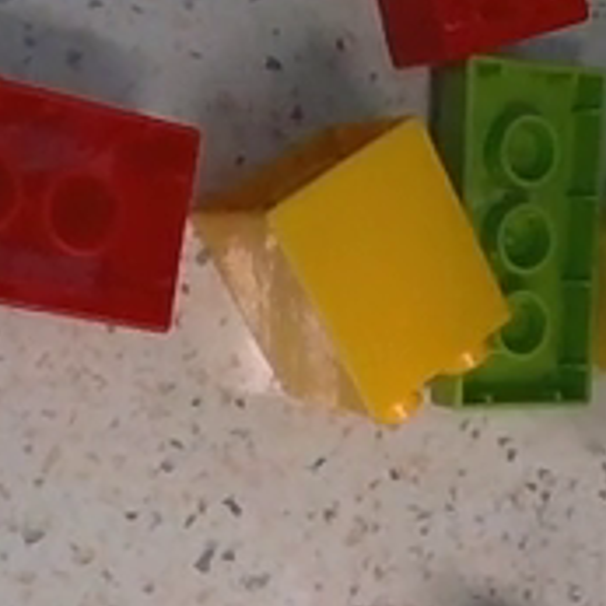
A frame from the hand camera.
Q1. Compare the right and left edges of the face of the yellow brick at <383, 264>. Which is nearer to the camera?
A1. left

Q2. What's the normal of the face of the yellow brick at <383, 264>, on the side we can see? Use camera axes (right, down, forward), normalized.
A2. (0.43, 0.03, -0.90)

